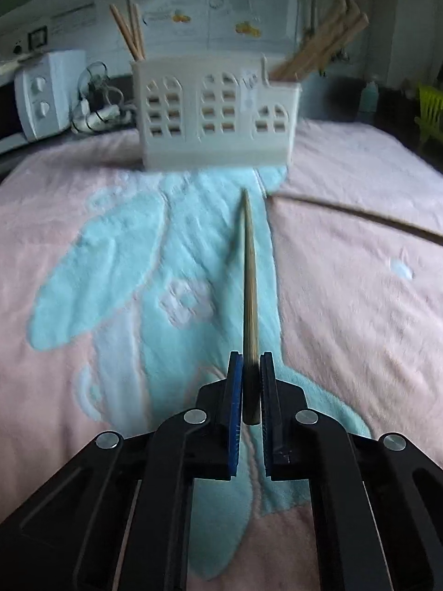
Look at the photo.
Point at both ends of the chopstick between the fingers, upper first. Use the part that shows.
x=248, y=188 and x=252, y=424

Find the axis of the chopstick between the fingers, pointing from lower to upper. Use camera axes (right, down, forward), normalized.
[0.06, -0.67, 0.74]

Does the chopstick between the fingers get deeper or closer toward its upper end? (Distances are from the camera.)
Deeper

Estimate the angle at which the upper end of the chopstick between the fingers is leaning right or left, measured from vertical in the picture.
Left by 1°

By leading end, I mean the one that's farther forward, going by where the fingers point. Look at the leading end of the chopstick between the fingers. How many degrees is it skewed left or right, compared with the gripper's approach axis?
Left by 1°

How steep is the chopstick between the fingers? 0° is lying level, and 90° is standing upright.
7°

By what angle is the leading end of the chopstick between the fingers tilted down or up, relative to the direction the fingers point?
Up by 25°

